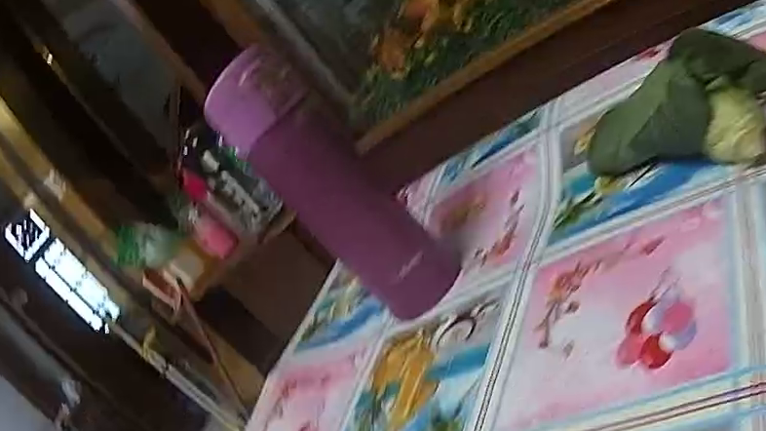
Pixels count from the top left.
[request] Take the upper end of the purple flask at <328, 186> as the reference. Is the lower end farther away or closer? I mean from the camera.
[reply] Farther away
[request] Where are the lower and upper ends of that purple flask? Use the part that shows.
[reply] <433, 305> and <228, 65>
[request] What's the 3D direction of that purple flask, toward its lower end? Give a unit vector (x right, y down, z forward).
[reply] (0.63, 0.73, 0.27)
